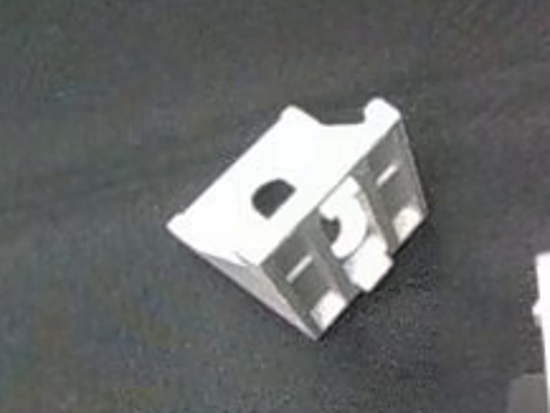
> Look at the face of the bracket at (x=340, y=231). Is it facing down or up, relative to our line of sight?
Down
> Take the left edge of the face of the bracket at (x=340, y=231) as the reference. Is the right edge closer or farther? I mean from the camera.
Farther
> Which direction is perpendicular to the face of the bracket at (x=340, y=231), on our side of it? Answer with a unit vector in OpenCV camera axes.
[0.68, 0.53, -0.50]
